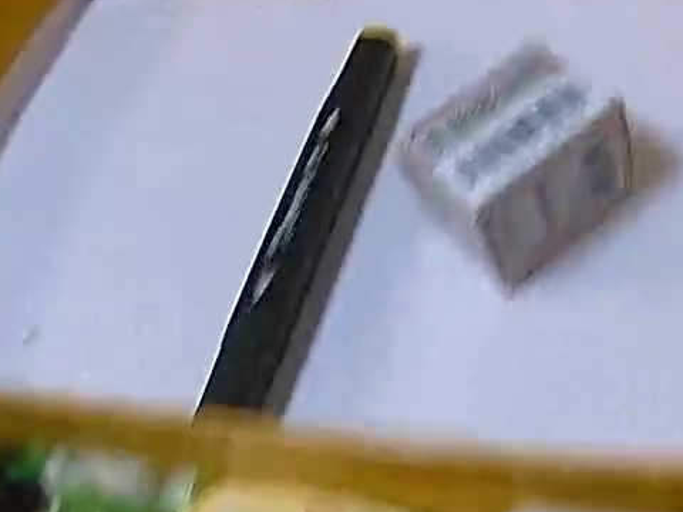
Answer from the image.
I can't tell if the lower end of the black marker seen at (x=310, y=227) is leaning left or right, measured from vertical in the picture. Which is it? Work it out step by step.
Ends: lower (x=234, y=423); upper (x=391, y=33)
Result: Left.
